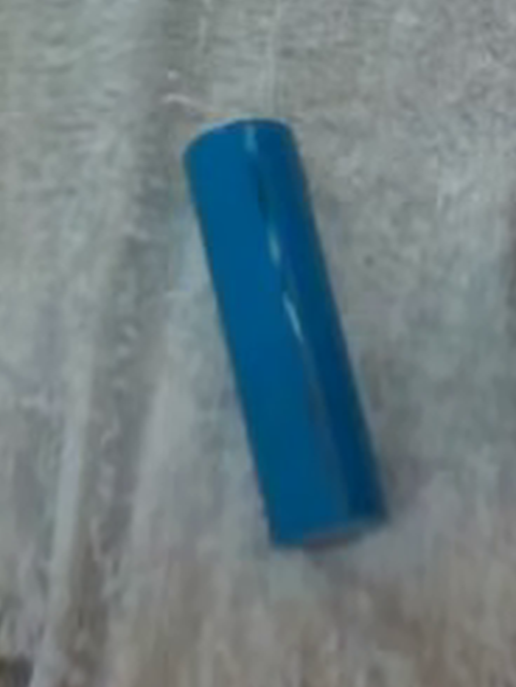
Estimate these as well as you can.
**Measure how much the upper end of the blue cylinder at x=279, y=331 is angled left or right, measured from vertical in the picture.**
left by 15 degrees

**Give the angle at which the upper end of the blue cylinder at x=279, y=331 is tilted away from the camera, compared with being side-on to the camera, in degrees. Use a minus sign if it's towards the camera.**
18

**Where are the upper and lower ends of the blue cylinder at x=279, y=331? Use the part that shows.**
x=225, y=124 and x=335, y=540

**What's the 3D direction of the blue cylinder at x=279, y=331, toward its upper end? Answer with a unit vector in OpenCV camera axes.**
(-0.24, -0.92, 0.30)

